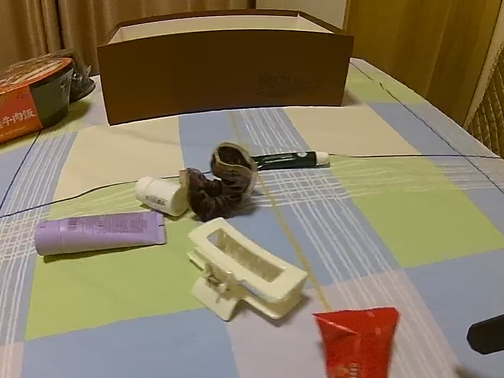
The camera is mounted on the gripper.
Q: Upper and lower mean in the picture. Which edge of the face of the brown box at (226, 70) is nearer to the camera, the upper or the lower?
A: upper
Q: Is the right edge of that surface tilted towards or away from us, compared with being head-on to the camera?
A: away
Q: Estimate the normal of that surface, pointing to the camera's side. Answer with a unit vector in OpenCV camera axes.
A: (0.20, 0.58, -0.79)
